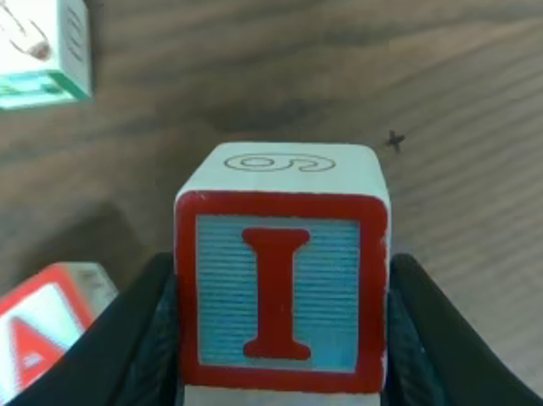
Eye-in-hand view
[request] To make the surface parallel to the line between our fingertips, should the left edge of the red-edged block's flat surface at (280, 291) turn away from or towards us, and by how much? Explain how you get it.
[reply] Normal (right, down, forward): (-0.08, 0.27, -0.96)
Line between the fingertips: (1.00, 0.01, -0.01)
Result: turn it 4° towards us
